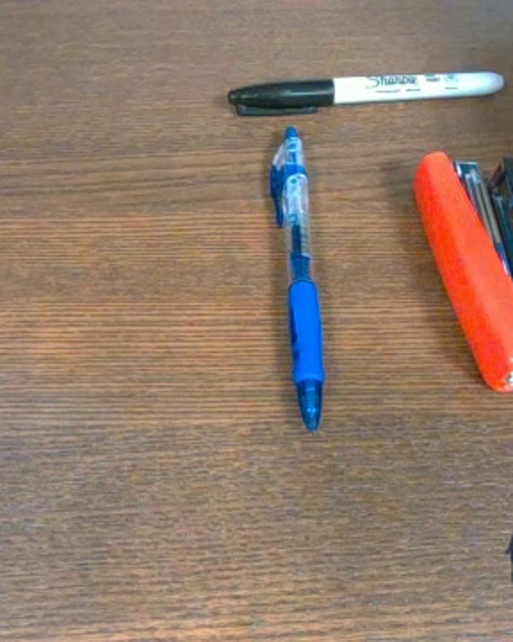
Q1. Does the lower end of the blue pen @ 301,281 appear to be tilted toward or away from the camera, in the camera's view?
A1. toward the camera

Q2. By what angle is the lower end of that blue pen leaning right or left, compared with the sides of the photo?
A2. right by 6°

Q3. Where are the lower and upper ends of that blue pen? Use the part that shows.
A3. 317,430 and 284,128

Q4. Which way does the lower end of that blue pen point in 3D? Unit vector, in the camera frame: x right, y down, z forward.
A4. (0.05, 0.84, -0.53)

